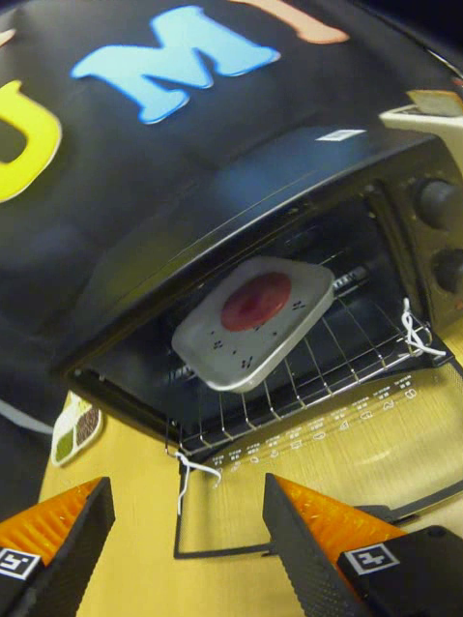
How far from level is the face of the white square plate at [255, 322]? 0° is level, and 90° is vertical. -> 2°
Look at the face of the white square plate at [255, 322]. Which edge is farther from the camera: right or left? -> the left edge
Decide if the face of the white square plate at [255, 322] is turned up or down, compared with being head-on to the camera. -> up
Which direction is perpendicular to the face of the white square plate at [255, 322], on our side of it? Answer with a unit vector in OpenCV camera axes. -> [-0.56, -0.66, -0.49]
